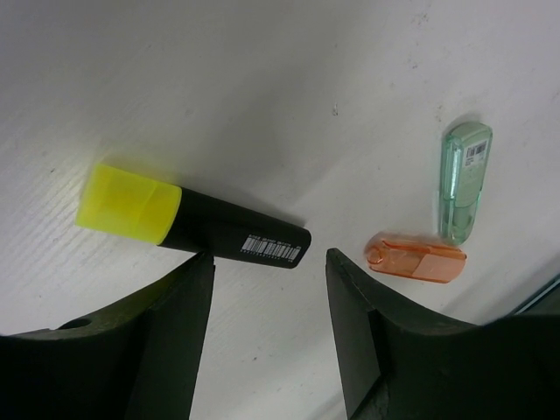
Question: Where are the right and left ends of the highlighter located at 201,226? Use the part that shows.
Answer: 307,252 and 82,195

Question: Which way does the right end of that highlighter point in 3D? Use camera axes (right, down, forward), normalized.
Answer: x=0.79, y=0.26, z=0.56

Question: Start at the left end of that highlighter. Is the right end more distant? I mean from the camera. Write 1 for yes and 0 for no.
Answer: 1

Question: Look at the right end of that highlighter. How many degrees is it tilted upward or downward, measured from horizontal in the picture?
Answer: down by 14 deg

